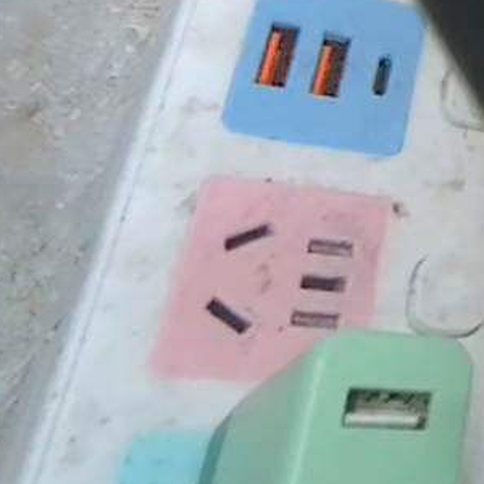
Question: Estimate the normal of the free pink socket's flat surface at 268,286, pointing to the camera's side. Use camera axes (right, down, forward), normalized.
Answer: x=0.24, y=-0.32, z=-0.92

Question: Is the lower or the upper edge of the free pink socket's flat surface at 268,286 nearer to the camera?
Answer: Lower.

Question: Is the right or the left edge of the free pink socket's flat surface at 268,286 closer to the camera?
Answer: Left.

